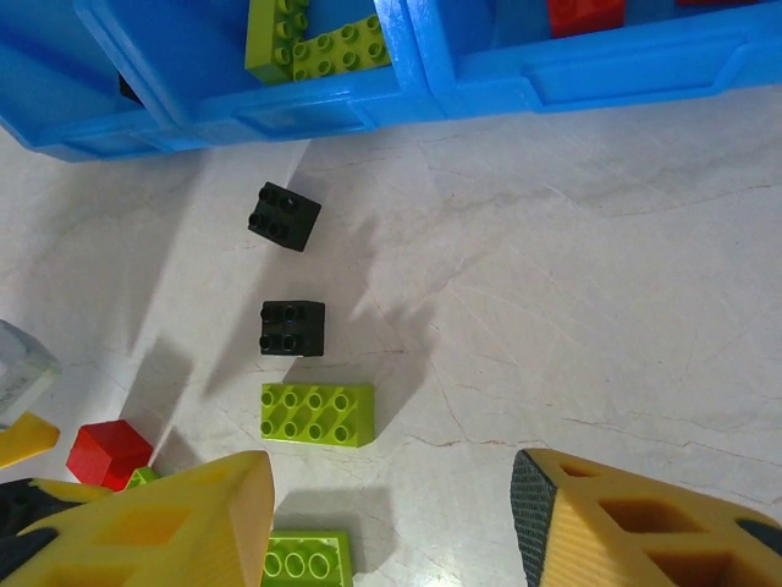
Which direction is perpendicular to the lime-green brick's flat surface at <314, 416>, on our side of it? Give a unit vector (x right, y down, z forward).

x=-0.39, y=-0.12, z=-0.91

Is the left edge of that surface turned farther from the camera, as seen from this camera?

yep

